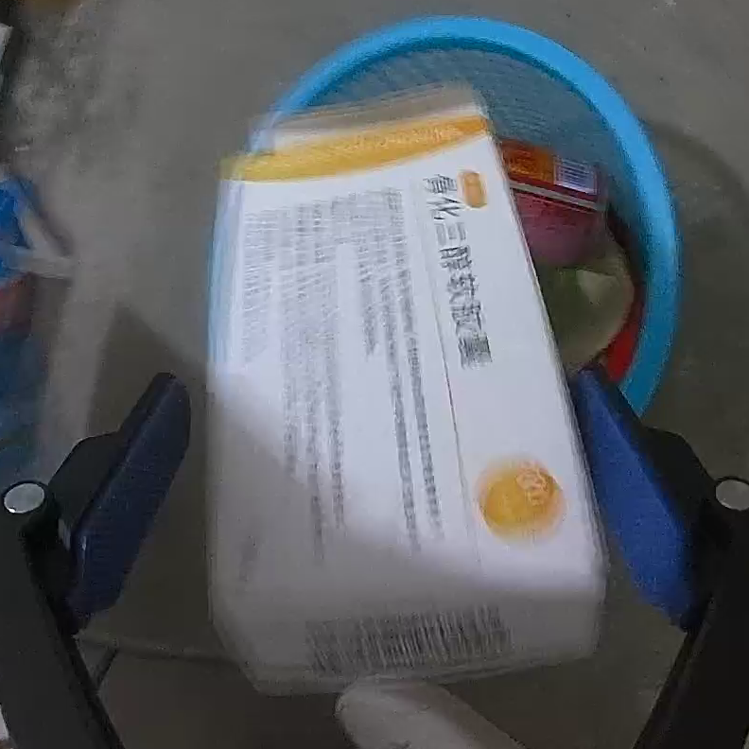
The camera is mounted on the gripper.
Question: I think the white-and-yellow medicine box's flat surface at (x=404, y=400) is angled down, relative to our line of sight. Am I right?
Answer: nope

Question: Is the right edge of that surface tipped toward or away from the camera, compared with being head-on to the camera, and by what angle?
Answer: 5° toward

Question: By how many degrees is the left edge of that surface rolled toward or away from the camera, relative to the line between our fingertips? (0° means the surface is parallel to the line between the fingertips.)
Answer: 7° away

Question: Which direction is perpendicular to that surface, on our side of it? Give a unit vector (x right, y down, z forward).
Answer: [-0.12, -0.35, -0.93]

